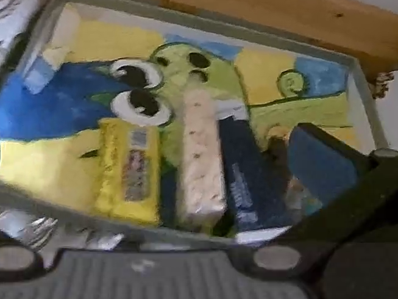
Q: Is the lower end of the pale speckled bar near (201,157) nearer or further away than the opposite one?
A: Nearer.
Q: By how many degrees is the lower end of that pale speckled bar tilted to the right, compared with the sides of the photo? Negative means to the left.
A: 0
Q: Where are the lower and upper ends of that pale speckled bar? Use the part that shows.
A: (200,231) and (200,84)
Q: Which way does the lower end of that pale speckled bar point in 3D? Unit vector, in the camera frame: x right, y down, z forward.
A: [0.01, 0.80, -0.59]
